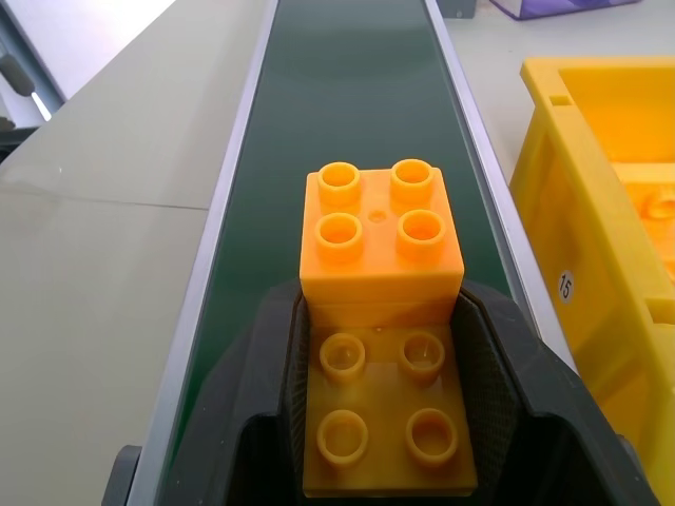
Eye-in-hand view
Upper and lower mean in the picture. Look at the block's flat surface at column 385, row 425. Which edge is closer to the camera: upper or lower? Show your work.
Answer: Normal (right, down, forward): x=-0.08, y=-0.61, z=-0.79
Result: Lower.
